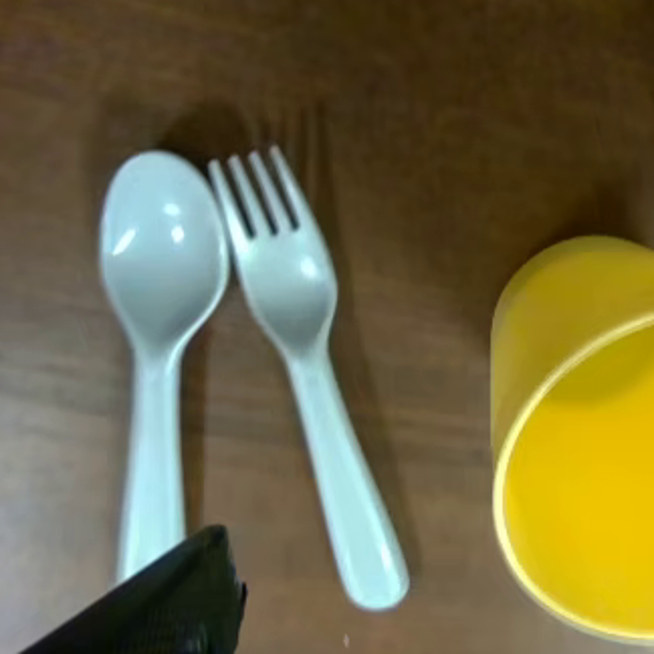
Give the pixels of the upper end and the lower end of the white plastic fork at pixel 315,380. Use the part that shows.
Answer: 251,152 and 381,611
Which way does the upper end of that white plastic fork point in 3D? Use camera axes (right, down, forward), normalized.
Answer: [-0.23, -0.90, -0.36]
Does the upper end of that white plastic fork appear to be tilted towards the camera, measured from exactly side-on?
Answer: yes
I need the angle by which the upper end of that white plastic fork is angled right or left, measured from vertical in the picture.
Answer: 16 degrees left
